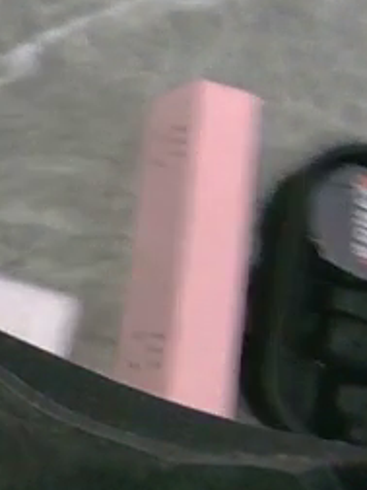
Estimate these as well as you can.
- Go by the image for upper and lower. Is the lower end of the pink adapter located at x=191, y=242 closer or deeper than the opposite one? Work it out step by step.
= Ends: lower x=175, y=405; upper x=206, y=80
Axis, upper to lower (right, down, forward): x=-0.10, y=0.97, z=-0.23
Result: Closer.
